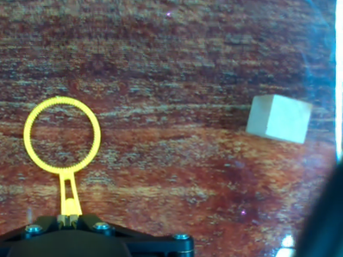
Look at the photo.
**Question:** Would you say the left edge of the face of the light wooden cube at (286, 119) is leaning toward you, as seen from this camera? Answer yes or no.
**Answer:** Yes

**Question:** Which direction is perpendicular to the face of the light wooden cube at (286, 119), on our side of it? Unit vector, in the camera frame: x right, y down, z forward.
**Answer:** x=0.28, y=0.07, z=-0.96

